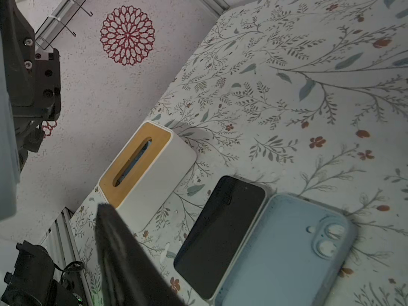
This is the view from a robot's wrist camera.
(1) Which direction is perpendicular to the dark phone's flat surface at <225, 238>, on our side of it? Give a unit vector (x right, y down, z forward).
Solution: [-0.60, -0.53, -0.61]
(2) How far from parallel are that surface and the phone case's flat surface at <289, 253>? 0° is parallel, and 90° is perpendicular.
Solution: 3 degrees
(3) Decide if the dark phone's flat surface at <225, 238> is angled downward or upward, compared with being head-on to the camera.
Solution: Upward
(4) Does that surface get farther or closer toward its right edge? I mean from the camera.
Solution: Closer
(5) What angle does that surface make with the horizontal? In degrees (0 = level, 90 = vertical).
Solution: 2 degrees
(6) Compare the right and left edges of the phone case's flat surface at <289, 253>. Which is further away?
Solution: The left edge
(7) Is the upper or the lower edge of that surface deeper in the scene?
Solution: The upper edge
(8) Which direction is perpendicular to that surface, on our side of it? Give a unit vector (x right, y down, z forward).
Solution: [-0.60, -0.56, -0.57]
